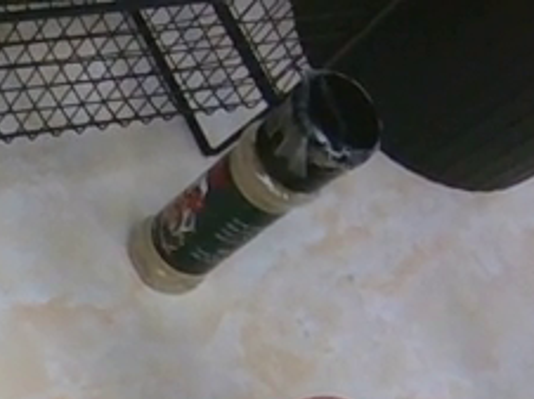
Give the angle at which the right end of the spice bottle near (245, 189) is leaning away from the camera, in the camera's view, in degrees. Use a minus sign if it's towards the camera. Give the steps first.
Ends: right (363, 89); left (141, 278)
Axis, left to right (right, down, forward): x=0.64, y=-0.54, z=-0.55
Result: -34
